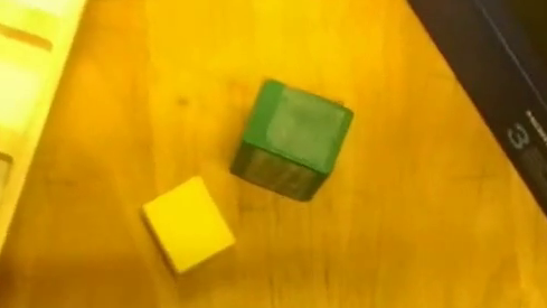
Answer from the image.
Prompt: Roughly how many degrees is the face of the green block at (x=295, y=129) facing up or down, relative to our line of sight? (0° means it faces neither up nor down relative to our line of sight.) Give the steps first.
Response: Normal (right, down, forward): (0.10, -0.24, -0.97)
Result: Up by 15 degrees

